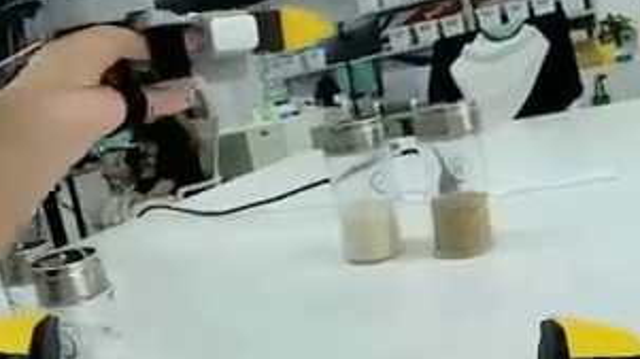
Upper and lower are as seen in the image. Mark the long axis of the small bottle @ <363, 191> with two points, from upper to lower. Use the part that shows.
<351, 121> and <375, 262>
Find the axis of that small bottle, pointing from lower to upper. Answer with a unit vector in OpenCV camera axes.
[-0.18, -0.97, -0.18]
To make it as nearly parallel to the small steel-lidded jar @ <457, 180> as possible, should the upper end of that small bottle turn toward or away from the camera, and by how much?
0°
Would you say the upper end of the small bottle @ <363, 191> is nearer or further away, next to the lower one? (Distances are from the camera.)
nearer
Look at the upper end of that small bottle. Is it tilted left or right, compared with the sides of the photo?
left
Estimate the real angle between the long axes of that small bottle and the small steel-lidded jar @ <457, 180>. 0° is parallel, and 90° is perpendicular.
0°
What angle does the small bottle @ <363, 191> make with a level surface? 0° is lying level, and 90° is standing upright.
89°
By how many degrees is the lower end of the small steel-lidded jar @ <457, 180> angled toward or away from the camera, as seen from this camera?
away from the camera by 14°
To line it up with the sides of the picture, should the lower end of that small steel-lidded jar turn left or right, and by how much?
turn it left by 7°
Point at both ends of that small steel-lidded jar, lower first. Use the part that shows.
<465, 257> and <446, 103>
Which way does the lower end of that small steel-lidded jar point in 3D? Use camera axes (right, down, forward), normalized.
[0.18, 0.97, 0.18]
